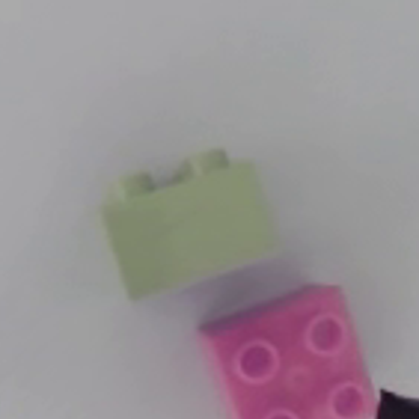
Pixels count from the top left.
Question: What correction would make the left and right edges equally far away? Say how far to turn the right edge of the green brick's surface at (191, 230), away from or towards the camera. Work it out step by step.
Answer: Normal (right, down, forward): [0.15, -0.07, -0.99]
Result: Turn it 7° towards the camera

